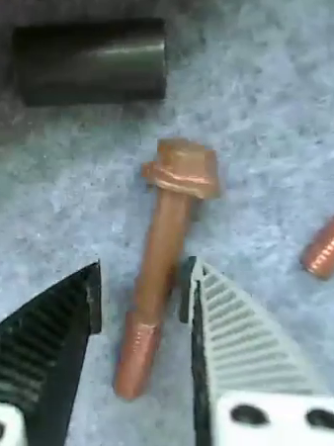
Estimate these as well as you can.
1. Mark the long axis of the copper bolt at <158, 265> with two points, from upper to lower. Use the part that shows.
<191, 140> and <124, 398>
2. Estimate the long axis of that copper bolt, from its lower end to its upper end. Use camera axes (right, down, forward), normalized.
x=0.23, y=-0.89, z=-0.41
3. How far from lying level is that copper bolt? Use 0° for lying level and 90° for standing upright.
5°.
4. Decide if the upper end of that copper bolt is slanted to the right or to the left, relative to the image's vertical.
To the right.
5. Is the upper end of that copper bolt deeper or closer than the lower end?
Closer.
